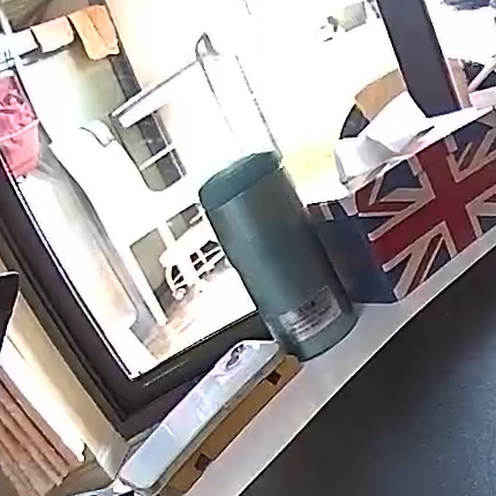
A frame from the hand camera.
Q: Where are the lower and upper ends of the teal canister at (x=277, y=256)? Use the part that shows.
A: (x=327, y=349) and (x=231, y=163)
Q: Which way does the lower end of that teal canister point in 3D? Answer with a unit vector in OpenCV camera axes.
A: x=0.50, y=0.85, z=0.15
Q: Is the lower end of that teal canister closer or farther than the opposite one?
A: farther
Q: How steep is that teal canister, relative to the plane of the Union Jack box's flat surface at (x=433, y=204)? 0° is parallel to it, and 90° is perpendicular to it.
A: 3 degrees
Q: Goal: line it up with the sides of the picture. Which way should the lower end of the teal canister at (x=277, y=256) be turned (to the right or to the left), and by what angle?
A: turn it 27 degrees to the left
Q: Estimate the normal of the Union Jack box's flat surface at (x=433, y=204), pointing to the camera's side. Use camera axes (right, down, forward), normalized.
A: x=0.42, y=-0.04, z=-0.91
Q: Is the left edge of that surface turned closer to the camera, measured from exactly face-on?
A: yes
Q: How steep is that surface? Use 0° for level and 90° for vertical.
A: 90 degrees
